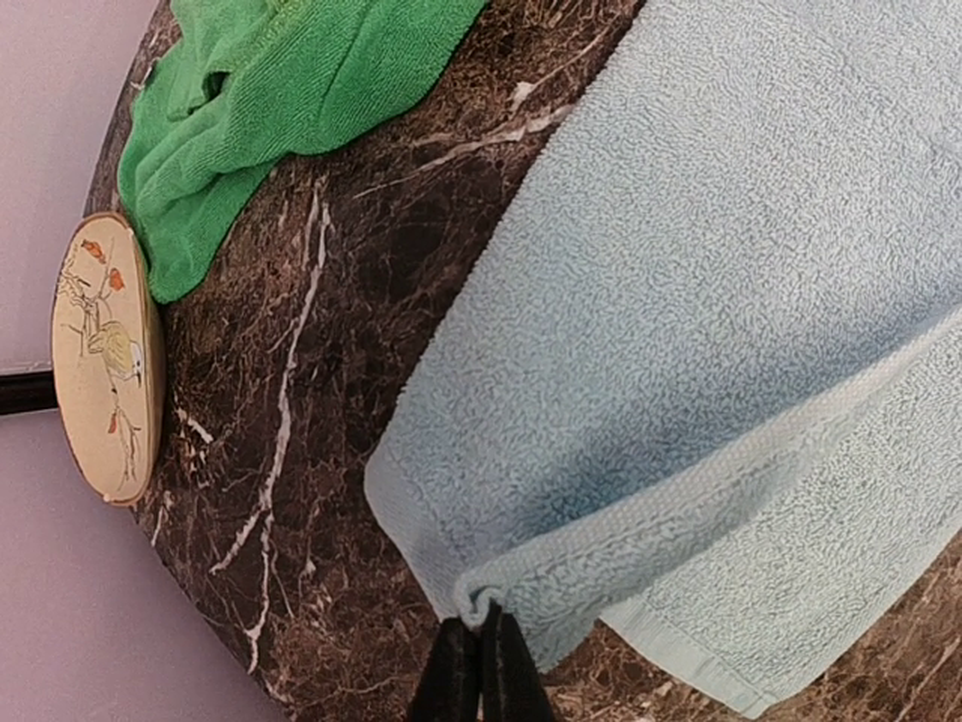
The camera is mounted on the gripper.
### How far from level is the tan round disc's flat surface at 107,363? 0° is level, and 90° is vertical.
1 deg

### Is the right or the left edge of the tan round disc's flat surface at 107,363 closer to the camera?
the right edge

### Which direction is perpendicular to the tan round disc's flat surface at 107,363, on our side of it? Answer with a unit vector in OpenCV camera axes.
x=-0.44, y=0.06, z=-0.90

